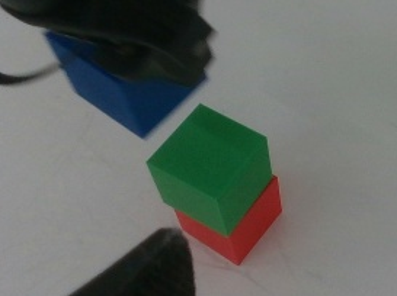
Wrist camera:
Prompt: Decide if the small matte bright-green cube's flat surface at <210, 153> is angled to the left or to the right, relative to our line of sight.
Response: Left

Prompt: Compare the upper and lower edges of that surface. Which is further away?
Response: Upper

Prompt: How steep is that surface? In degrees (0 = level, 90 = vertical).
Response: 3°

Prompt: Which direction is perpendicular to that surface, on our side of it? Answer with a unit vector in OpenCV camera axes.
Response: x=-0.14, y=-0.50, z=-0.86

